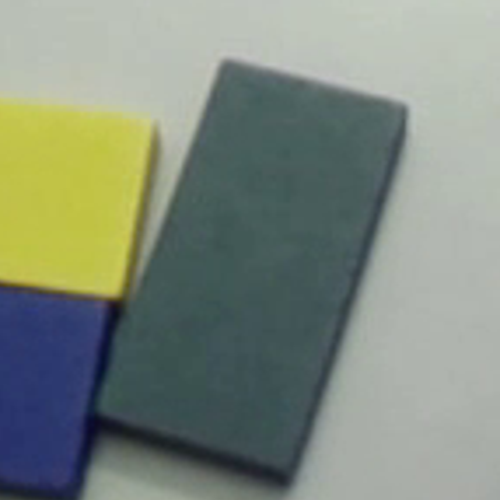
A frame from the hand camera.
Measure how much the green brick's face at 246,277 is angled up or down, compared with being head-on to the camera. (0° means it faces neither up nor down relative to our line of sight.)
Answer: 16° up.
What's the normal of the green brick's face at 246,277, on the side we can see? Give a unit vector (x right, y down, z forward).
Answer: [-0.02, -0.30, -0.95]
